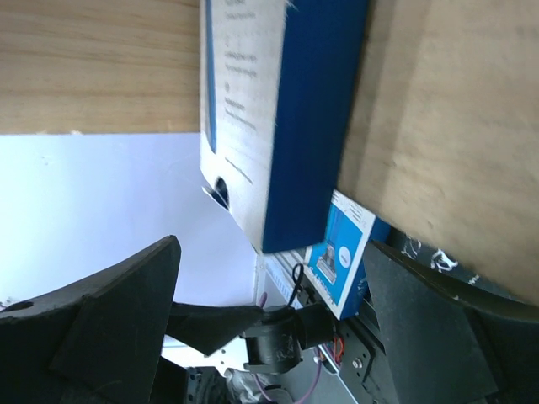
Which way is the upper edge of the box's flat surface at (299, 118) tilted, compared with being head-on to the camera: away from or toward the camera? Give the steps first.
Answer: Normal (right, down, forward): x=0.32, y=0.46, z=-0.83
Result: toward the camera
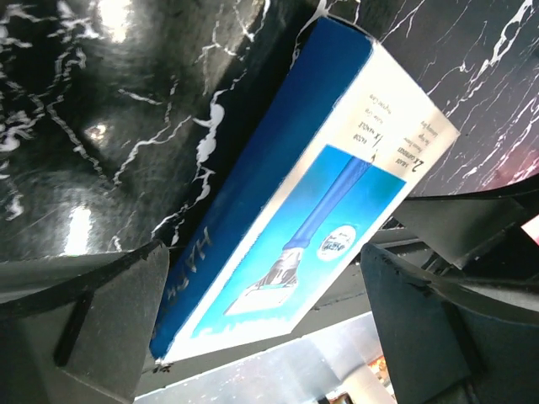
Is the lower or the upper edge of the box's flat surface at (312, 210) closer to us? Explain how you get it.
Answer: Normal (right, down, forward): x=0.49, y=0.62, z=-0.61
Result: the upper edge
